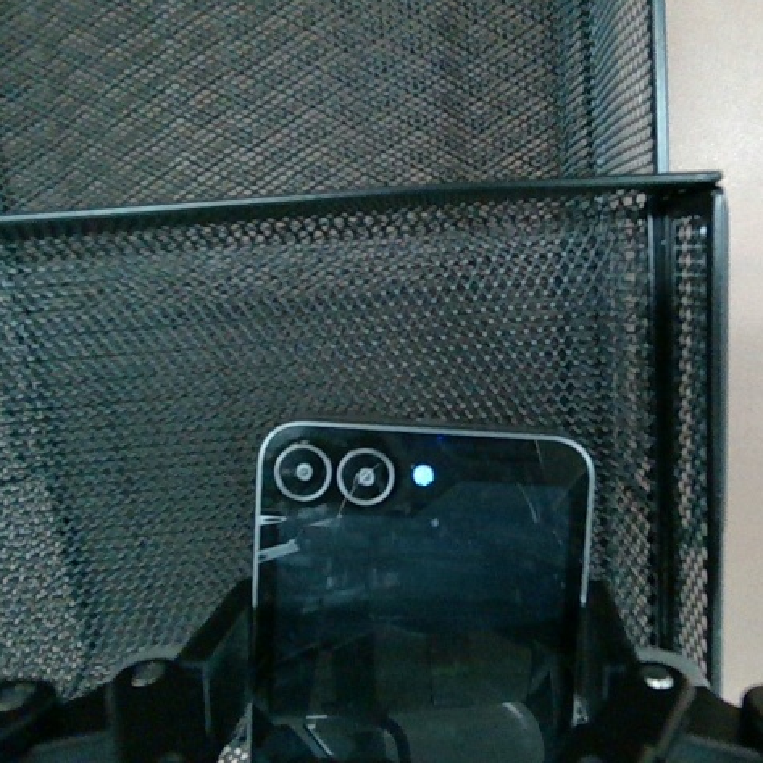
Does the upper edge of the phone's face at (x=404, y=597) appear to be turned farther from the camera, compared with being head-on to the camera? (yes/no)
No.

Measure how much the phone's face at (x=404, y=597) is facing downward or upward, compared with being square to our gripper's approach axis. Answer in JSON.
{"direction": "up", "degrees": 2}

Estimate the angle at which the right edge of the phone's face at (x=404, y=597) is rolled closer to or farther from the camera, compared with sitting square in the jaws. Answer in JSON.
{"direction": "farther", "degrees": 2}

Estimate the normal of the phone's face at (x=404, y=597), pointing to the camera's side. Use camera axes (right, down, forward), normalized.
x=-0.09, y=0.08, z=-0.99

